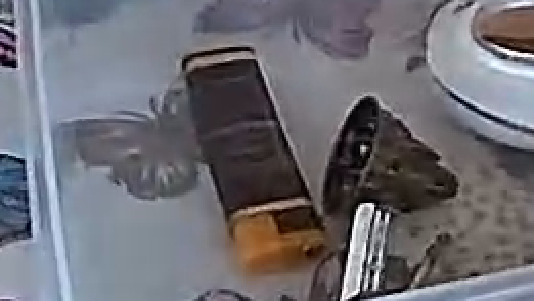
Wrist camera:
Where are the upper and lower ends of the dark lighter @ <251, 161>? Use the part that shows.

<212, 49> and <293, 272>

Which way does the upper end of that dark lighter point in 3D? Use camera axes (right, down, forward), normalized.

x=-0.24, y=-0.70, z=0.67

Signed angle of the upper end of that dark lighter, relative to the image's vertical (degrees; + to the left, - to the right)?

20

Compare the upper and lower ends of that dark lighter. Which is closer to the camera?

the lower end

